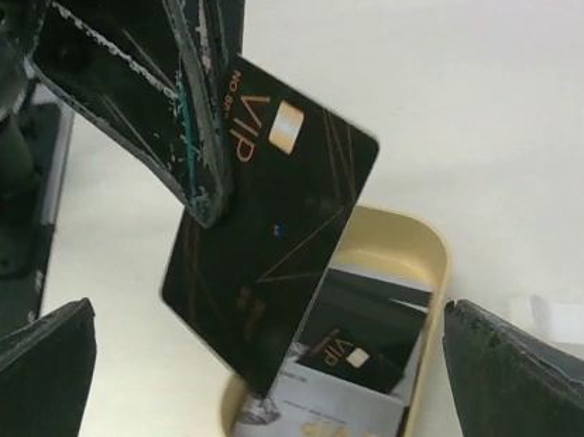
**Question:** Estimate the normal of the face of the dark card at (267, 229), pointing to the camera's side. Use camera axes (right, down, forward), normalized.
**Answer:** (-0.60, 0.09, -0.80)

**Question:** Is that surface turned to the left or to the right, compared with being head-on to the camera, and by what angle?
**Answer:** 39 degrees to the left

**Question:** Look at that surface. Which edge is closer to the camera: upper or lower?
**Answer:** the upper edge

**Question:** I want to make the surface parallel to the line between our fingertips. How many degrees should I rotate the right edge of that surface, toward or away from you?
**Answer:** turn it 38 degrees away from me

